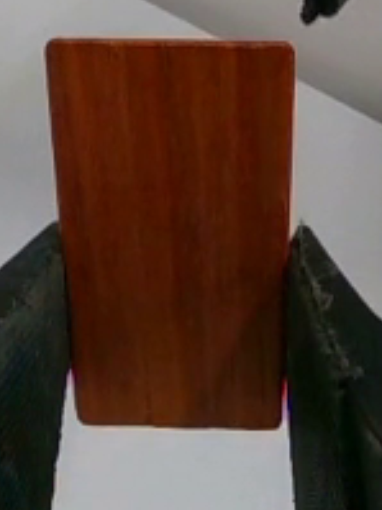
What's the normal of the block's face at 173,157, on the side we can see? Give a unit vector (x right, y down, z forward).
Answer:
[-0.02, 0.61, -0.79]
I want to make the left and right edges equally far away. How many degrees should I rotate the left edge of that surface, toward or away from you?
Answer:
turn it toward me by 2 degrees
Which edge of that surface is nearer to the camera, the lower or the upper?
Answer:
the upper edge
